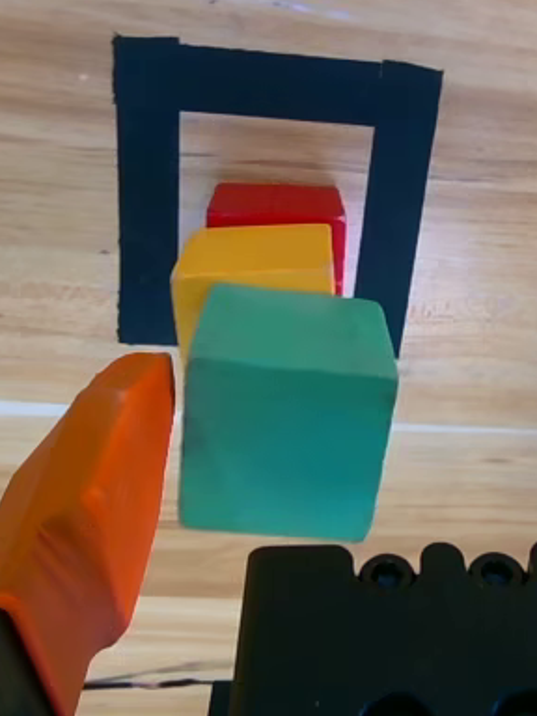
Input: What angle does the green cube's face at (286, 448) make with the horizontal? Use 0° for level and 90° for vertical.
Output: 3 deg
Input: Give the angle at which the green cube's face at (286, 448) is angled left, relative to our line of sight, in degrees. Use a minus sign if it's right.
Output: 1
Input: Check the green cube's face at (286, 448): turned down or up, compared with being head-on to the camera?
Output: down
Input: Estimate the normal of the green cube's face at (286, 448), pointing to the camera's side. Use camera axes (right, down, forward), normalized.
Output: (-0.04, 0.39, -0.92)
